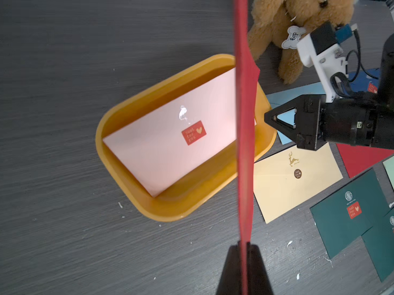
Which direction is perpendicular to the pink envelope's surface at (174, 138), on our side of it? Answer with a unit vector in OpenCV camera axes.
(0.35, 0.20, -0.91)

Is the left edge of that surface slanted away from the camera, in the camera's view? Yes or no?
No

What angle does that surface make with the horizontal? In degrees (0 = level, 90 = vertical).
29 degrees

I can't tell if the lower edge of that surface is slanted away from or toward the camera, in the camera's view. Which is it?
Away from the camera

